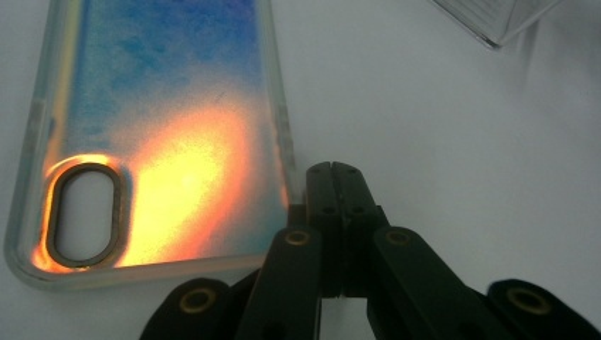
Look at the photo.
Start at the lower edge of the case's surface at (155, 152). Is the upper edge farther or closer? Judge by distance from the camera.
Farther
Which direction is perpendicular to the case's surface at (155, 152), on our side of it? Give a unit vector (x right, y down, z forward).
(0.33, -0.34, -0.88)
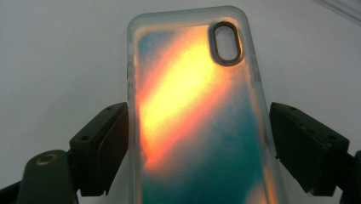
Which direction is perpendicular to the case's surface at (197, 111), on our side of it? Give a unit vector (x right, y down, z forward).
(-0.03, -0.28, -0.96)
